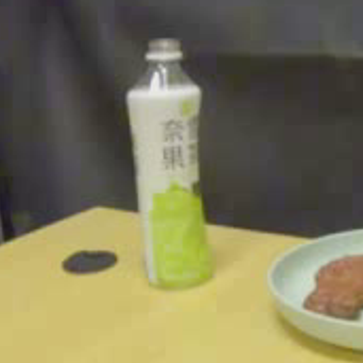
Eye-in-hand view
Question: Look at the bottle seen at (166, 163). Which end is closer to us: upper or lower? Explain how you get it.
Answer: Ends: lower (183, 287); upper (162, 38)
Axis, upper to lower (right, down, forward): [0.10, 0.98, 0.19]
Result: Upper

